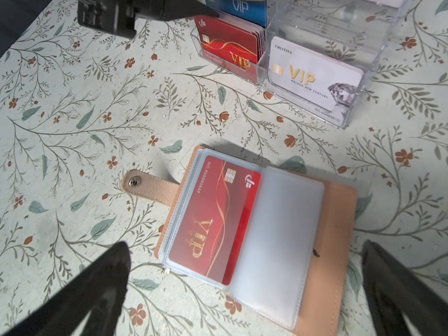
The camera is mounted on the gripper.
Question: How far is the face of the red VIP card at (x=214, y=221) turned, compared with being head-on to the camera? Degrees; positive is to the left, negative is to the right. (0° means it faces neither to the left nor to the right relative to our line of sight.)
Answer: 11

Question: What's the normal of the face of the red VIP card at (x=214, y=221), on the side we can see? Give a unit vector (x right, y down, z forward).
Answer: [-0.16, -0.20, -0.97]

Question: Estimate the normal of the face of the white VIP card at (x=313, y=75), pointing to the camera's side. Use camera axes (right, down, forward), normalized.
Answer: [-0.65, 0.64, -0.40]

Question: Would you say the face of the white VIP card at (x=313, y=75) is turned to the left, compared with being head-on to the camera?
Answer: yes

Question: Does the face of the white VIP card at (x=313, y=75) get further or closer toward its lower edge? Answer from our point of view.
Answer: further

